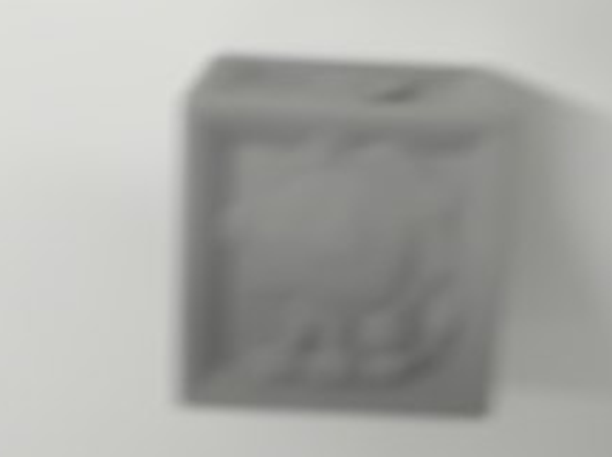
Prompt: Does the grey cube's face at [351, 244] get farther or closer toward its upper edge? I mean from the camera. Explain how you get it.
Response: Normal (right, down, forward): [-0.02, 0.20, -0.98]
Result: Closer.

